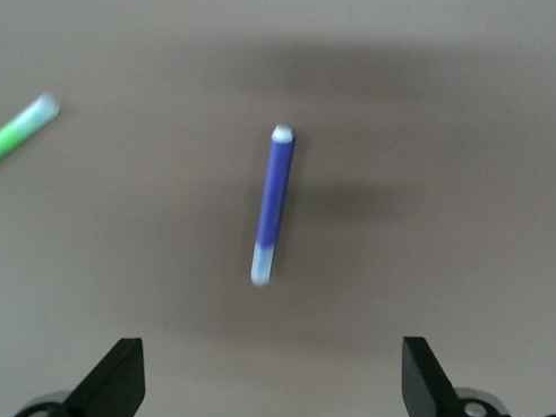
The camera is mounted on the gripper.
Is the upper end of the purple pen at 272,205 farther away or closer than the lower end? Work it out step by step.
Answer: Ends: upper 285,126; lower 258,286
Axis, lower to upper (right, down, forward): (0.15, -0.85, -0.50)
Result: Closer.
